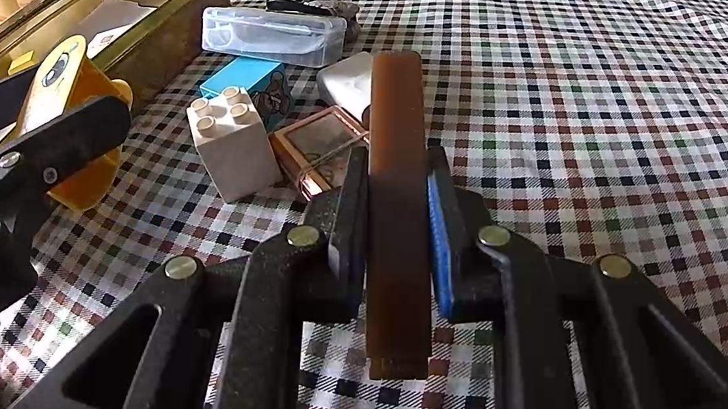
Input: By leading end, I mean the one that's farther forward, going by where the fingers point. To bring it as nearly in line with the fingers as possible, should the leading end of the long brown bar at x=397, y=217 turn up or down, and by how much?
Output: turn it down by 41 degrees
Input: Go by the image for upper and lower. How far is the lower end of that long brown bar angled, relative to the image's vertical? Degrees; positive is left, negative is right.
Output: -1
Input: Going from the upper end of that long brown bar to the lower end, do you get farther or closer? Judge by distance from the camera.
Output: closer
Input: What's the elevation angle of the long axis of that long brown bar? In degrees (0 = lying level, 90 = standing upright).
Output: 24 degrees
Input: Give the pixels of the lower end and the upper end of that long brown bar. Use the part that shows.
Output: x=400, y=378 and x=394, y=51
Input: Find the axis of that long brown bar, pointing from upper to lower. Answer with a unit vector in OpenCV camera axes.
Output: (-0.02, 0.97, -0.22)
